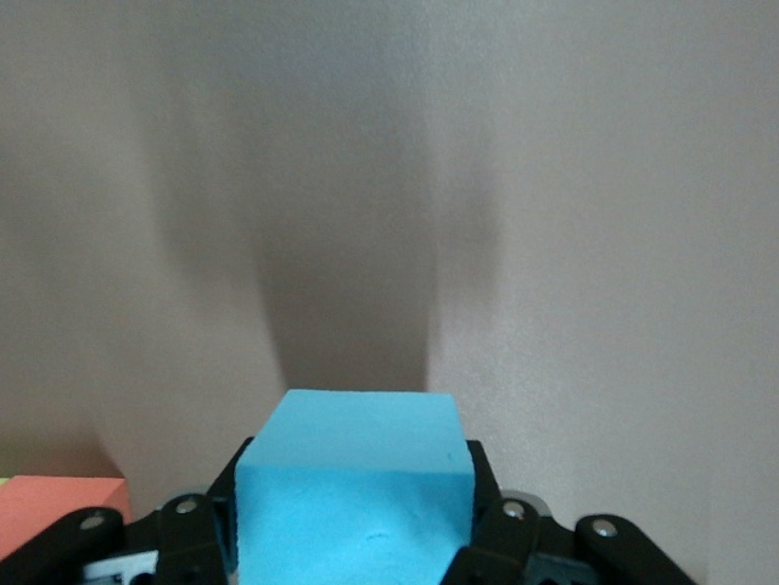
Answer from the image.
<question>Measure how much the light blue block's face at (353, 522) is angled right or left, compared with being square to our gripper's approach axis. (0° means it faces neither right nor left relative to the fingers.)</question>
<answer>0°</answer>
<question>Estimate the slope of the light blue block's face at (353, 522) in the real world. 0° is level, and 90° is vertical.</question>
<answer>8°</answer>
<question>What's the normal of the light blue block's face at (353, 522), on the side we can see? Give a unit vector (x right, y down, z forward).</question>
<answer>x=0.00, y=0.07, z=-1.00</answer>
